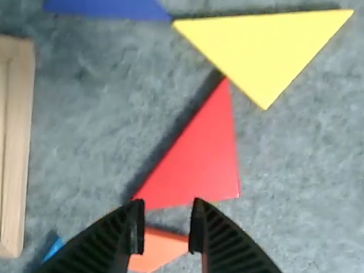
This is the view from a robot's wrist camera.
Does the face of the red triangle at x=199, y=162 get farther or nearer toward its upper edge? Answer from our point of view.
Nearer.

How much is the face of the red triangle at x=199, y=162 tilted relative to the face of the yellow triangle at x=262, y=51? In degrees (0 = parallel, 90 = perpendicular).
2 degrees.

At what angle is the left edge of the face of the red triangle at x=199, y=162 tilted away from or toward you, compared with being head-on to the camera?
6 degrees toward.

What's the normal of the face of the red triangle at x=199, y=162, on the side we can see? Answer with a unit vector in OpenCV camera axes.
(0.06, 0.14, -0.99)

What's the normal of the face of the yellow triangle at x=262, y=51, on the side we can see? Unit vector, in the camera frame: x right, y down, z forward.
(0.09, 0.16, -0.98)

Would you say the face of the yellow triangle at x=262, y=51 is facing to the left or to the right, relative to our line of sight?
Right.

